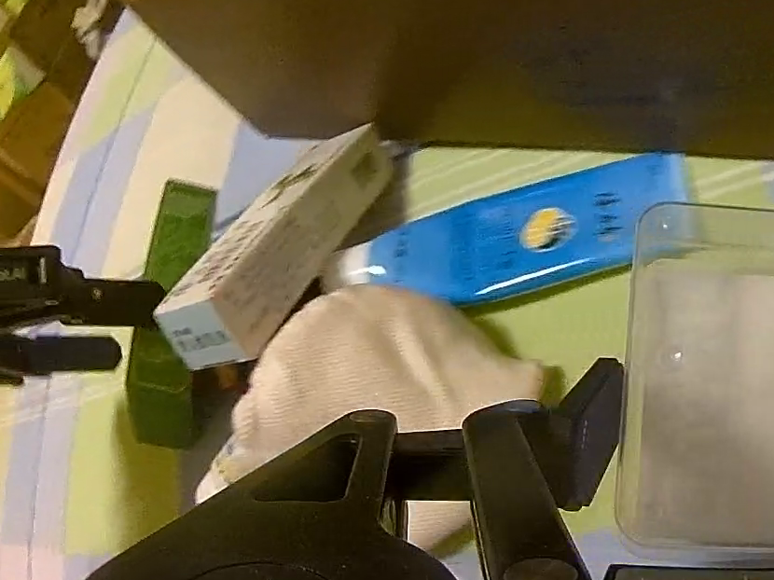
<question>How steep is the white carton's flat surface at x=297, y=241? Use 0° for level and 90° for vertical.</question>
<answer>88 deg</answer>
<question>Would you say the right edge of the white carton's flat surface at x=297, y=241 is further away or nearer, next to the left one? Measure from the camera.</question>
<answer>further away</answer>
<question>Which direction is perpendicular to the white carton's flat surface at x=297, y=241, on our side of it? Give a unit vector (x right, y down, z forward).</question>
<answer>[0.75, -0.21, -0.62]</answer>
